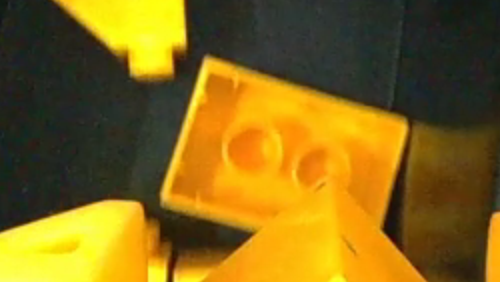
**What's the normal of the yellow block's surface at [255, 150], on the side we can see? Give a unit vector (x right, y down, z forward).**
[0.03, -0.01, -1.00]

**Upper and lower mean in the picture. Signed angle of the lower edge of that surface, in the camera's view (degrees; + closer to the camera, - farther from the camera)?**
0

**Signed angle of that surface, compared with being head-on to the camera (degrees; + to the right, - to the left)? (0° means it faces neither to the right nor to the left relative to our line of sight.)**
2

